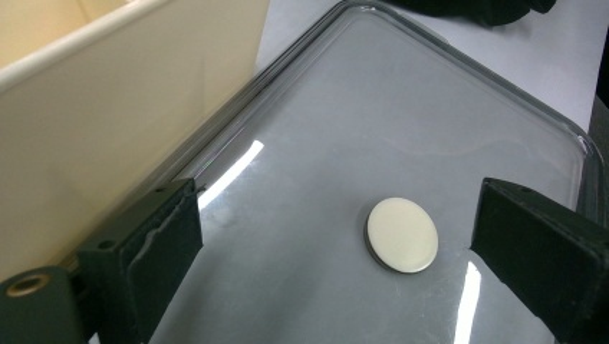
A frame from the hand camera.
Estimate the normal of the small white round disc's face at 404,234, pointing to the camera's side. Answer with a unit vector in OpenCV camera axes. x=0.24, y=-0.43, z=-0.87
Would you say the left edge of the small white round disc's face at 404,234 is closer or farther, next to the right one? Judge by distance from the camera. Closer.
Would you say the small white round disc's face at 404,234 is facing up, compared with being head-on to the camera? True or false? True.
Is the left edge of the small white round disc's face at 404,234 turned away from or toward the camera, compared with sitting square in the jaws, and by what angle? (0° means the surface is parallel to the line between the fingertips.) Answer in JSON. {"direction": "toward", "degrees": 14}
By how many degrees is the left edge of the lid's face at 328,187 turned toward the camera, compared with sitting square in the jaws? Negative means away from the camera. 14
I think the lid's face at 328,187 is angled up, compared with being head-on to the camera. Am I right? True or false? True.
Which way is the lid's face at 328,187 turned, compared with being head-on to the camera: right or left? Right.
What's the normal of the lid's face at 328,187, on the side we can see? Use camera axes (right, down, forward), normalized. x=0.24, y=-0.44, z=-0.87
